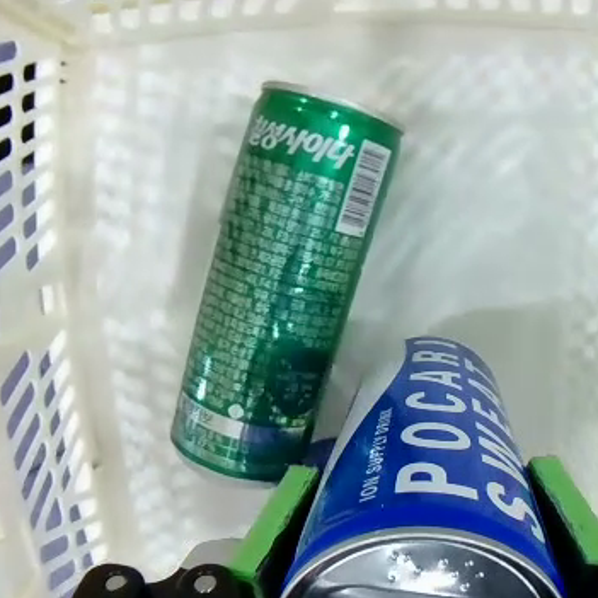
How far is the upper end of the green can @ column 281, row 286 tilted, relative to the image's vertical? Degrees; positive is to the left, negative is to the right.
-16
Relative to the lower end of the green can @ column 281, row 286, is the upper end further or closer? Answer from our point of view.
closer
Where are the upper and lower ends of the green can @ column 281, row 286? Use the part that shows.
column 339, row 99 and column 232, row 477
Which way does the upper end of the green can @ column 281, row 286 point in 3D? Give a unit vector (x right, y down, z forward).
(0.27, -0.94, -0.20)
